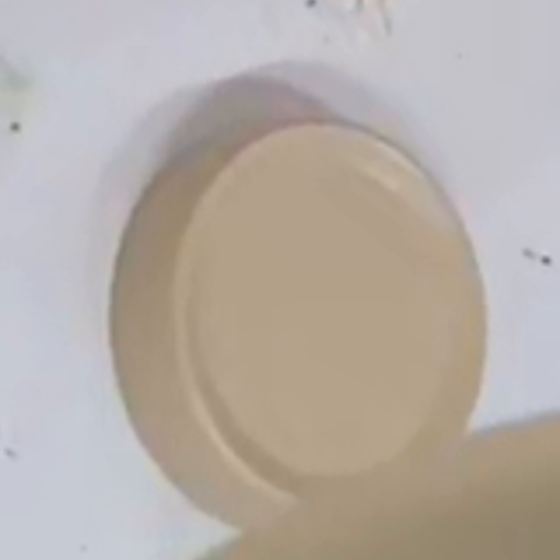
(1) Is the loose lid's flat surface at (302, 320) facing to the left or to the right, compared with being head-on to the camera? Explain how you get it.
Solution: Normal (right, down, forward): x=0.53, y=-0.14, z=-0.84
Result: Right
